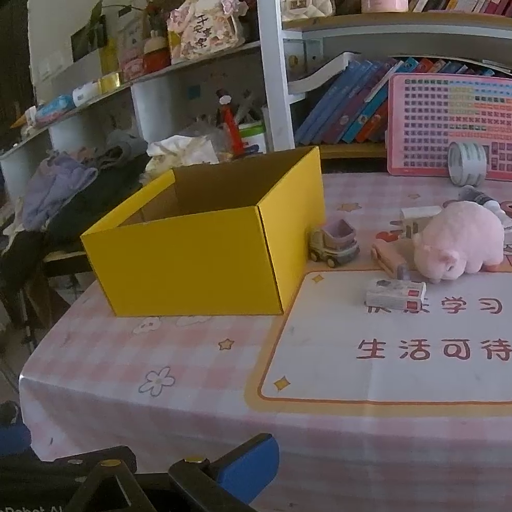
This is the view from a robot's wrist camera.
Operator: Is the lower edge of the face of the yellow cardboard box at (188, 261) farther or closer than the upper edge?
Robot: farther
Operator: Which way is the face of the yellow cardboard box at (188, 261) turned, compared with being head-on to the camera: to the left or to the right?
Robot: left
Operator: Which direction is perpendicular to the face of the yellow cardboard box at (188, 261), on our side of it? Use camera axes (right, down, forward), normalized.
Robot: [-0.33, 0.51, -0.79]
